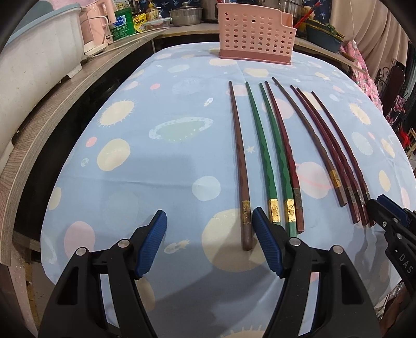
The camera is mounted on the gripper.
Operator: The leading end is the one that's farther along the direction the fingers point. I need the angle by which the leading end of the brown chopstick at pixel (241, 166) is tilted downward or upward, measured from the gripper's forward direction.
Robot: 42 deg up
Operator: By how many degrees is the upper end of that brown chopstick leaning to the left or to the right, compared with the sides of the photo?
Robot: 6 deg left
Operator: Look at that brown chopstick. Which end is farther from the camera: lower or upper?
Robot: upper
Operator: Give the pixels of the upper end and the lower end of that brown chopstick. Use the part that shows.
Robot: (229, 81) and (247, 251)
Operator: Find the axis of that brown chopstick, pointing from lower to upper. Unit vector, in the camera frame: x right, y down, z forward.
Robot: [0.03, -0.85, 0.53]
